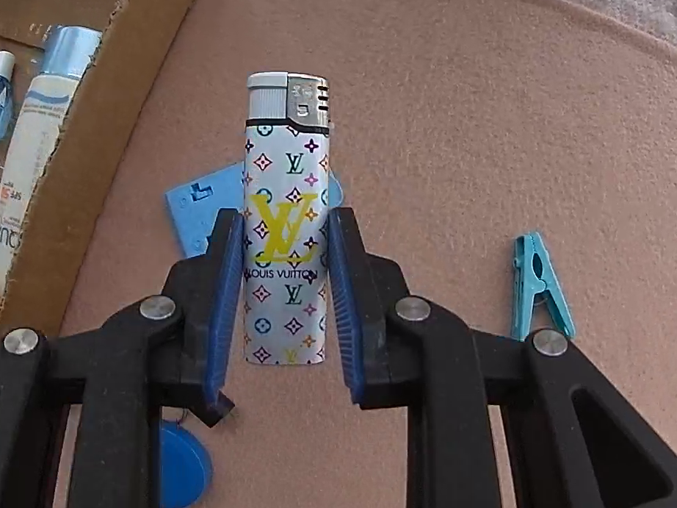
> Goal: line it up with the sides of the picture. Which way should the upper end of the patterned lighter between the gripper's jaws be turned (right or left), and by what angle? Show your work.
Ends: upper [289, 72]; lower [283, 366]
Result: Turn it 1° left.
